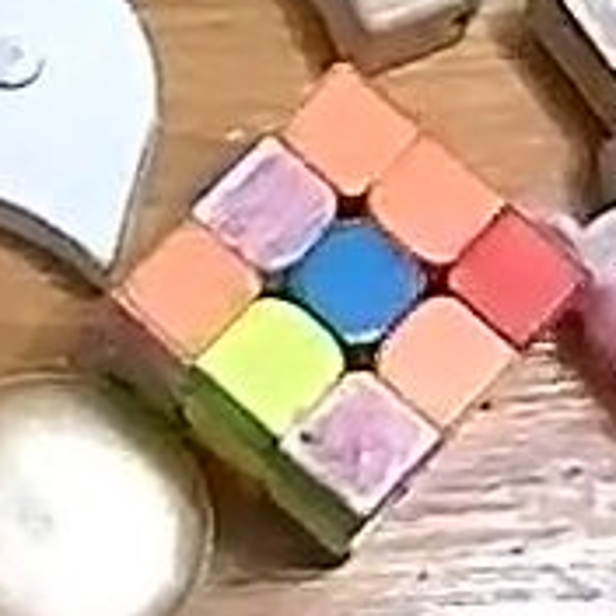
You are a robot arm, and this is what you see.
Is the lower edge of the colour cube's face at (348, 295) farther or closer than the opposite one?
closer
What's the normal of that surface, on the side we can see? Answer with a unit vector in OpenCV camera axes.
[0.12, -0.26, -0.96]
